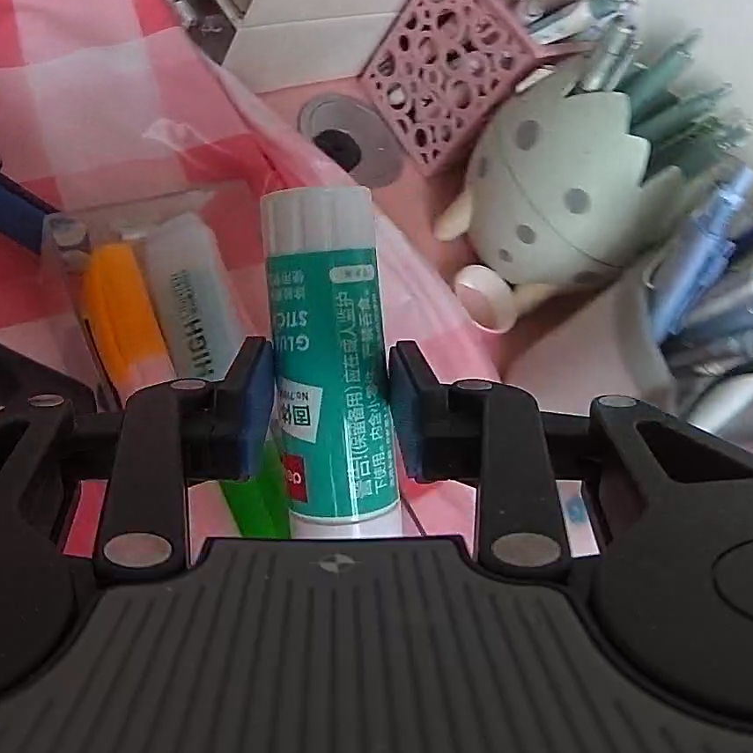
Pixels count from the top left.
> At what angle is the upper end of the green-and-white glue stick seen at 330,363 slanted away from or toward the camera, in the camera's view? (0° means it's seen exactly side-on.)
toward by 9 degrees
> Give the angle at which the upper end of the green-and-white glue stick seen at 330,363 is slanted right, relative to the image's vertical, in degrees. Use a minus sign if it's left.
-5
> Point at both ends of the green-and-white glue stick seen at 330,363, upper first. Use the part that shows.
314,186 and 346,538
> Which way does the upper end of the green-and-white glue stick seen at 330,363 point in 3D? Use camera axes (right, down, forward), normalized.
x=-0.09, y=-0.98, z=-0.17
